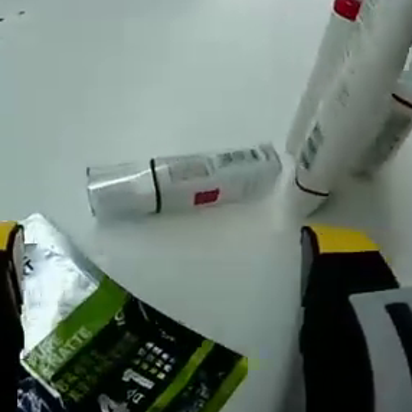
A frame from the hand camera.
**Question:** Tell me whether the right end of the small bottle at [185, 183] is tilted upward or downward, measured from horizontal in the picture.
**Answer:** Upward

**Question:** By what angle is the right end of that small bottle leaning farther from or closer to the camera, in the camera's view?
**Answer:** 10 degrees farther from the camera

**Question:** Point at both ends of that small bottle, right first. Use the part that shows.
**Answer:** [281, 166] and [88, 194]

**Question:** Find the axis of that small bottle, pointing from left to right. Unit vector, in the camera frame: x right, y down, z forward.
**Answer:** (0.96, -0.16, 0.22)

